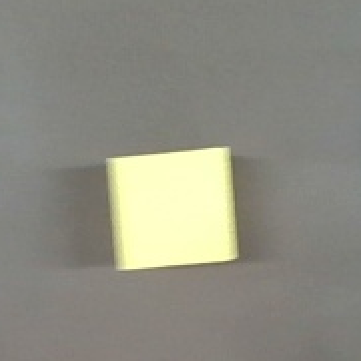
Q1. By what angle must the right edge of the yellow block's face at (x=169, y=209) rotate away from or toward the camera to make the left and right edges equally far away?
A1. Turn it toward the camera by 5 degrees.

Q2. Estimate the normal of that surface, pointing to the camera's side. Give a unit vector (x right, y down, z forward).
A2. [0.10, -0.01, -1.00]

